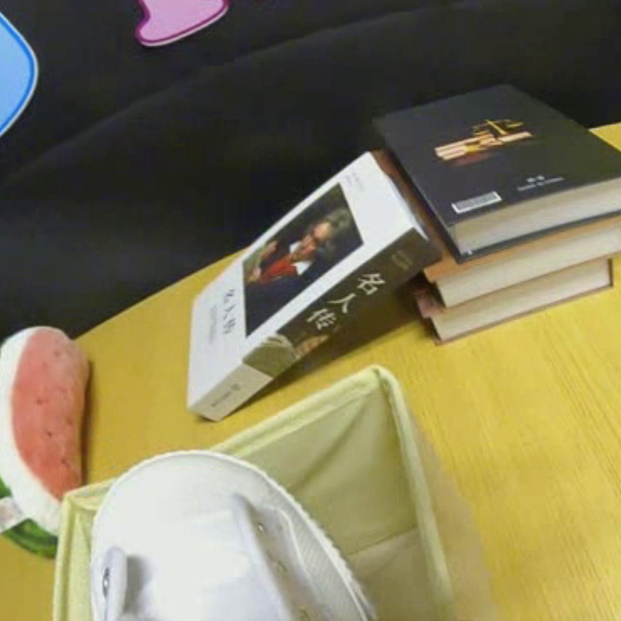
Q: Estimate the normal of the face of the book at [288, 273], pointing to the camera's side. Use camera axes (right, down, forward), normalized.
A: x=-0.71, y=-0.49, z=-0.51
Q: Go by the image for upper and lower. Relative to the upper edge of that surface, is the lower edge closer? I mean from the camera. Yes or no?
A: Yes.
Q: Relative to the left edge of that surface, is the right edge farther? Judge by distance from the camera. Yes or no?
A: No.
